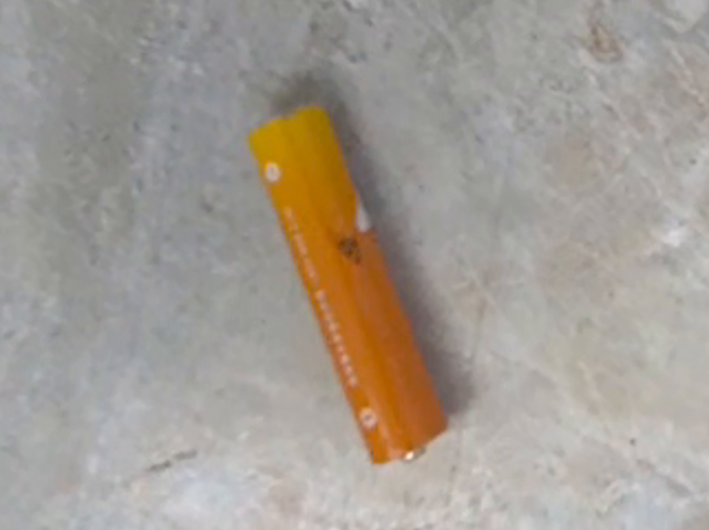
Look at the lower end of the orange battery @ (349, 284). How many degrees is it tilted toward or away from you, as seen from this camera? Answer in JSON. {"direction": "away", "degrees": 1}
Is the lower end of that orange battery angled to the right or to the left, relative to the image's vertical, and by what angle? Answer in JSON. {"direction": "right", "degrees": 21}
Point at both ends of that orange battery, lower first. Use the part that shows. (413, 455) and (284, 115)
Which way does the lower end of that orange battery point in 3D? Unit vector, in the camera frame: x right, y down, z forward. x=0.38, y=0.93, z=0.00
